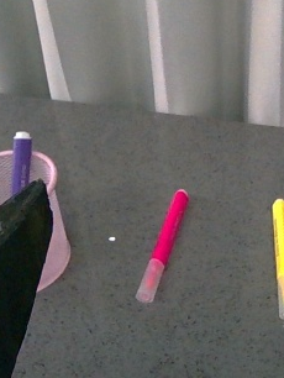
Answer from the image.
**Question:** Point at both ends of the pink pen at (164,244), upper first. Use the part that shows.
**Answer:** (183,190) and (143,302)

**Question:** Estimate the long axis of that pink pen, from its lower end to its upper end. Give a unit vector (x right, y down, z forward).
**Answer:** (0.31, -0.68, 0.67)

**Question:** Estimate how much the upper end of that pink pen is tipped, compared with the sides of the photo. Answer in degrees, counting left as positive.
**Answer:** -20

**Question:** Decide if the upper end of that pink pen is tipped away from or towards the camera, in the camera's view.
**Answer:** Away.

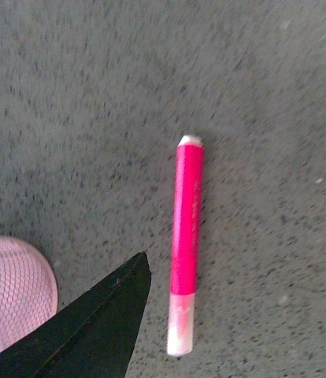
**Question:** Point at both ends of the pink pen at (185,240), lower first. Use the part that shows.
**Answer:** (179,356) and (191,135)

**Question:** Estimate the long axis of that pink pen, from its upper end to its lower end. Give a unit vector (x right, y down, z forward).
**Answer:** (-0.06, 0.99, -0.08)

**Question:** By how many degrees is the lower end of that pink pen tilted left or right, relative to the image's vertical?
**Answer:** 3° left.

